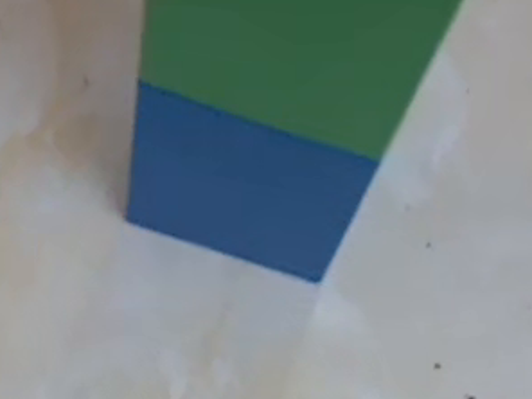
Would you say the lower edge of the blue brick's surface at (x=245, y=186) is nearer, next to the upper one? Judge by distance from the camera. No.
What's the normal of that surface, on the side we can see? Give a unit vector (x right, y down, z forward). x=-0.25, y=0.87, z=-0.43
